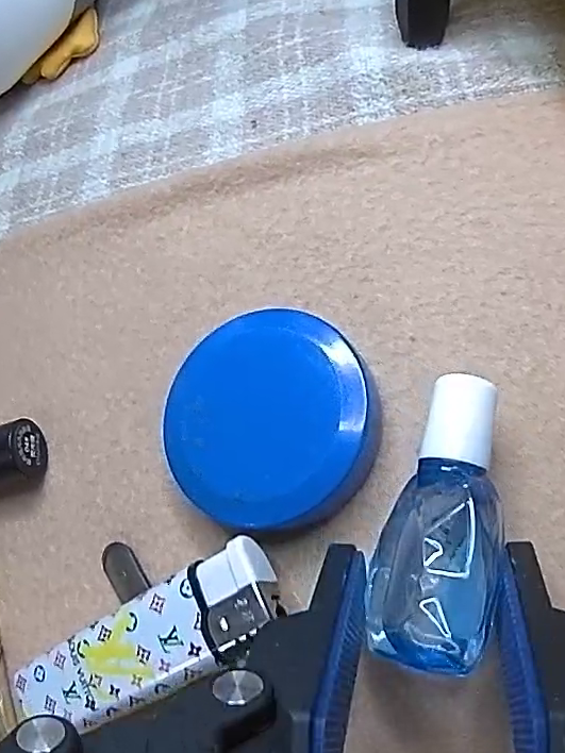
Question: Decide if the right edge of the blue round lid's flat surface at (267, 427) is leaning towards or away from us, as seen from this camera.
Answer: Towards

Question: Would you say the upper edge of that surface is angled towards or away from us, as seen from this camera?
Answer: Away

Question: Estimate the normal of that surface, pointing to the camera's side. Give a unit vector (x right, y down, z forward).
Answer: x=-0.36, y=-0.30, z=-0.88

